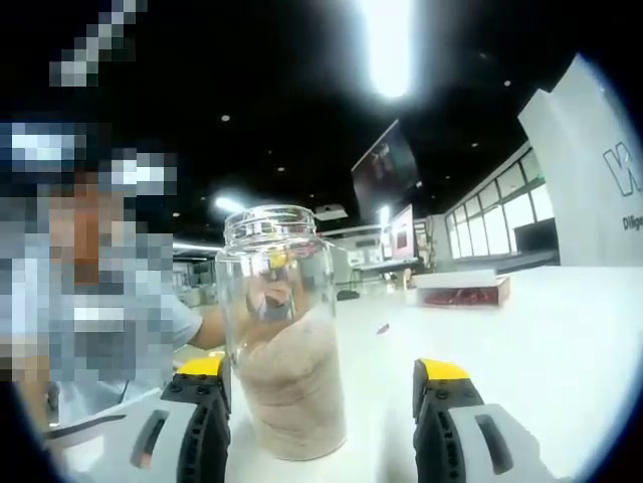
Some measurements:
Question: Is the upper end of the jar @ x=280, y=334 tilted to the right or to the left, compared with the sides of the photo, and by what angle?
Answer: left by 10°

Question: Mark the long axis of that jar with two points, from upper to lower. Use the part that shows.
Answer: x=264, y=206 and x=310, y=458

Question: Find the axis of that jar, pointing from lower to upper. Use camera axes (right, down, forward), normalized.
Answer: [-0.14, -0.98, 0.13]

